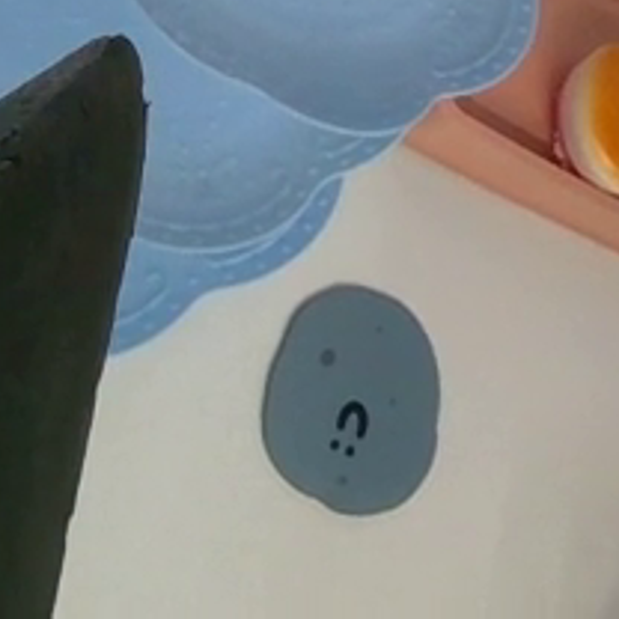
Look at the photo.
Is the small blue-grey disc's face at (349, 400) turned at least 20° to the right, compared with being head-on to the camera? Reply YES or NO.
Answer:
YES
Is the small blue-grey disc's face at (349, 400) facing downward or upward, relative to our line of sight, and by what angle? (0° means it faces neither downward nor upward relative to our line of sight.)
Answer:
Down by 4°.
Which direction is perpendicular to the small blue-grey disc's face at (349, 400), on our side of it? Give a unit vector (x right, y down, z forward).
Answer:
x=0.48, y=0.01, z=-0.88
